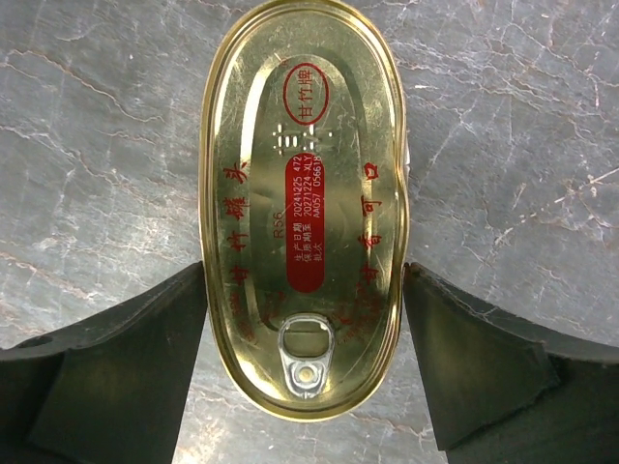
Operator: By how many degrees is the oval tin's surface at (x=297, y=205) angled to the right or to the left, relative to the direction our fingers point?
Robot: to the right by 1°
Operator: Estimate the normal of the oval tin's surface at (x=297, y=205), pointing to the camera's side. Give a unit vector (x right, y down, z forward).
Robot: (0.02, 0.16, -0.99)
